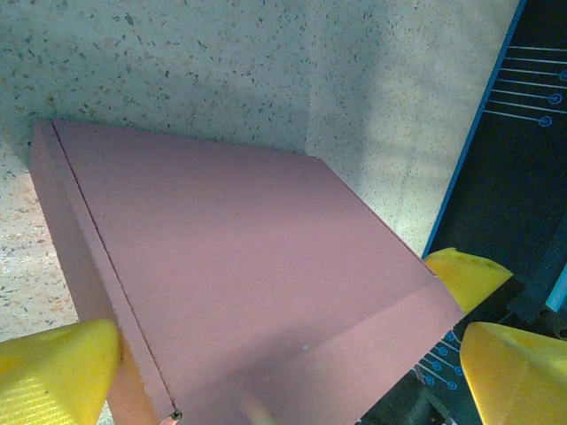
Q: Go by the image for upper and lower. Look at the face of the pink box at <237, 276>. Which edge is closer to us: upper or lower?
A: Lower
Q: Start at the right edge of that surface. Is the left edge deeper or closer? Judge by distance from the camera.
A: Closer
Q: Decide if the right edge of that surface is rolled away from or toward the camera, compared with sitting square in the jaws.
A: Away
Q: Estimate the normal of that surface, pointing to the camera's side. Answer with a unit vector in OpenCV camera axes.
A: [0.49, -0.71, -0.51]
